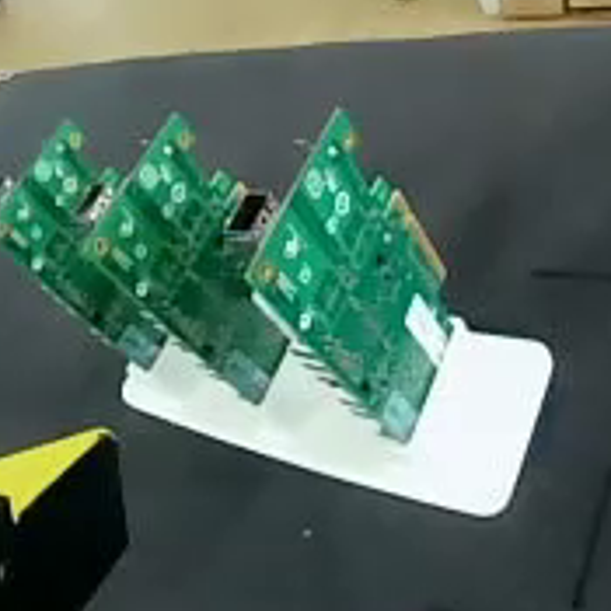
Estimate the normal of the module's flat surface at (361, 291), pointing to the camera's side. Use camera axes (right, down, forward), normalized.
[0.78, 0.14, -0.61]

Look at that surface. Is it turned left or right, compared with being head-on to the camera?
right

